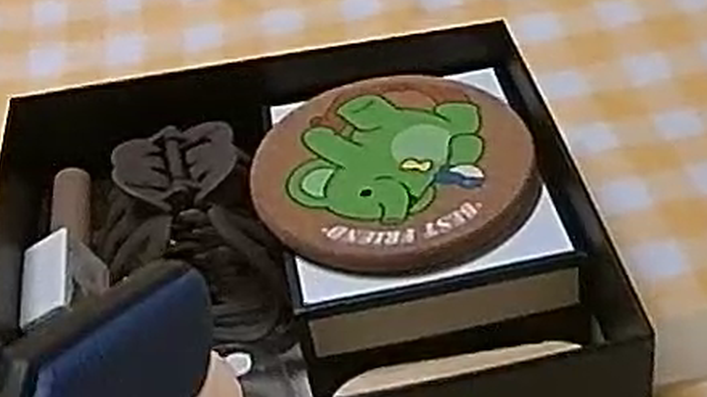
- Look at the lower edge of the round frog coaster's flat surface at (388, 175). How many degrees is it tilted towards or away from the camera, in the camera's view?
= 50° towards
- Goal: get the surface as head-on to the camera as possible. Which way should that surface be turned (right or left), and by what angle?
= turn it 11° right
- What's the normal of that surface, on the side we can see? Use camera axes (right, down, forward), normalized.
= x=-0.14, y=-0.75, z=-0.65
